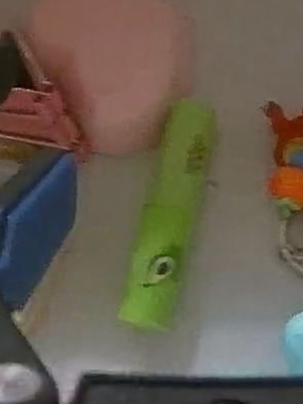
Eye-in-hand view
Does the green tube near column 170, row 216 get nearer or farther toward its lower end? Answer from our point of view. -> Nearer
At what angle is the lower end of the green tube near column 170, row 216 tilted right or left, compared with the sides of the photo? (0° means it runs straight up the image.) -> Left by 13°
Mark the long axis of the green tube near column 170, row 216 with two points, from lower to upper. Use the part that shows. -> column 144, row 332 and column 196, row 99
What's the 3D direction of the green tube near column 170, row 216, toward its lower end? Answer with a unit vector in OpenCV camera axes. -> x=-0.22, y=0.93, z=-0.29
